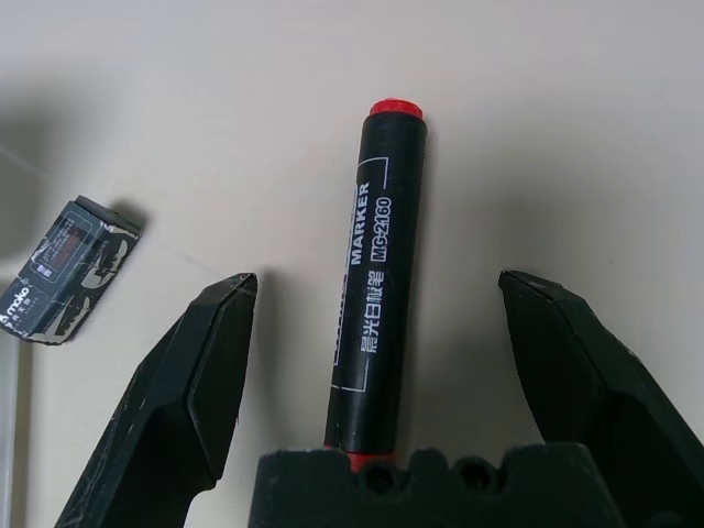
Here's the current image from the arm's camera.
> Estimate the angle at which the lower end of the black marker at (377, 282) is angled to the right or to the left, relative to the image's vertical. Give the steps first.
Ends: lower (358, 470); upper (394, 99)
Result: Left by 6 degrees
